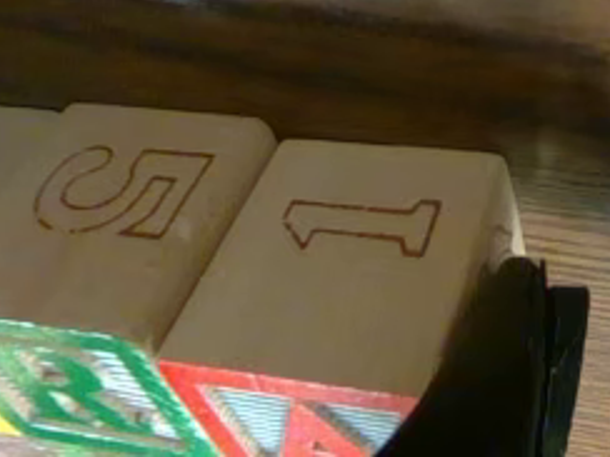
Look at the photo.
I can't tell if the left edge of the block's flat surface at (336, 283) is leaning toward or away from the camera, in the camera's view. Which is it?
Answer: away from the camera
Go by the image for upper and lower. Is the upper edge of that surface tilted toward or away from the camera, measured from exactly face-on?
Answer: away from the camera
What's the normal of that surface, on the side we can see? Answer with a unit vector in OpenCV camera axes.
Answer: (-0.30, -0.56, -0.77)
